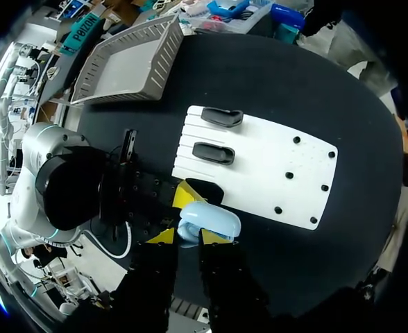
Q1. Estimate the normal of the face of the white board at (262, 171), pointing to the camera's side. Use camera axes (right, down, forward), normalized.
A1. (-0.26, 0.01, -0.97)

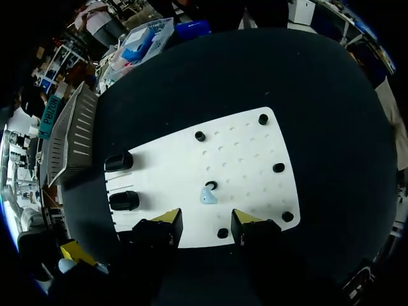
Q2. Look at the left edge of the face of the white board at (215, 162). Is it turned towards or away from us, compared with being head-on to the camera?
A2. away

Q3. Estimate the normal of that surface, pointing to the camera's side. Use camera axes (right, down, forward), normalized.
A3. (-0.25, -0.17, -0.95)

